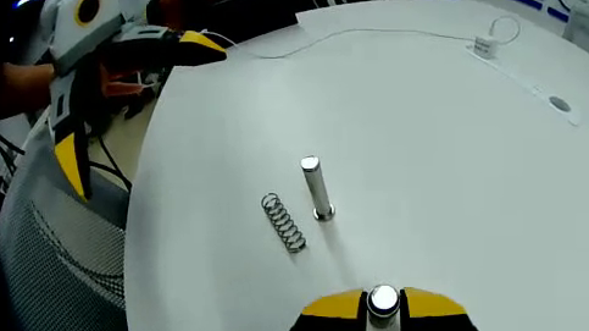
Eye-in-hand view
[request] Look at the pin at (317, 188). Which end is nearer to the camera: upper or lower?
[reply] Upper.
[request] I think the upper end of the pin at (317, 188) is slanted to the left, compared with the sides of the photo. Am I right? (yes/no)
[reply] Yes.
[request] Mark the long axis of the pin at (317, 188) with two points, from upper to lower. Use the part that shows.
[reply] (308, 156) and (326, 220)
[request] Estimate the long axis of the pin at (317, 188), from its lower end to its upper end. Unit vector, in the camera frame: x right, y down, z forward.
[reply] [-0.23, -0.68, -0.69]
